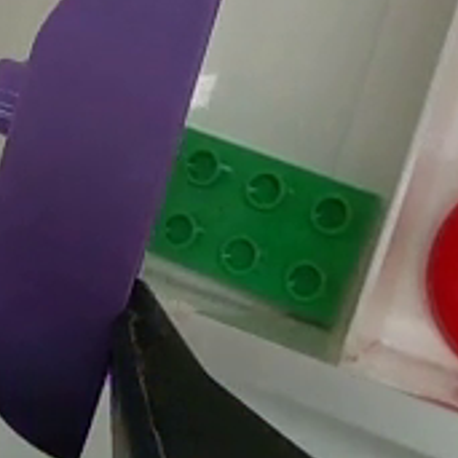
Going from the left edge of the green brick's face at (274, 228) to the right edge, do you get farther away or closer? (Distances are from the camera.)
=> Closer.
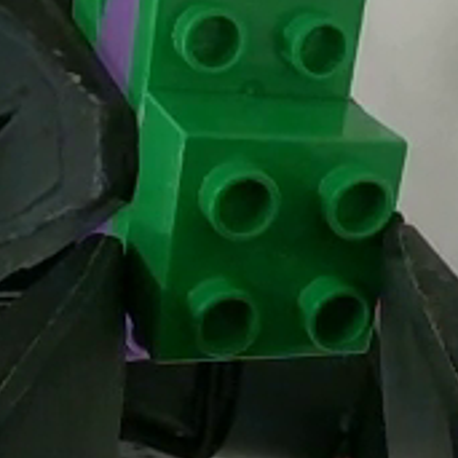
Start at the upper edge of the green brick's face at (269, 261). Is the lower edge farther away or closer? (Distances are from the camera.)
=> Farther away.
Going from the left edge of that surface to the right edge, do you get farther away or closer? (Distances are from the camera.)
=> Farther away.
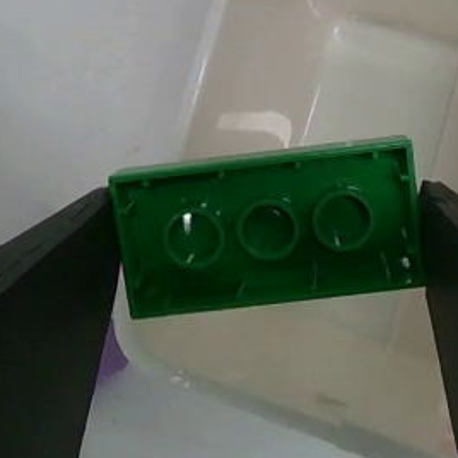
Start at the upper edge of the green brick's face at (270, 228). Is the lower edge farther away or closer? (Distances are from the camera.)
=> Farther away.
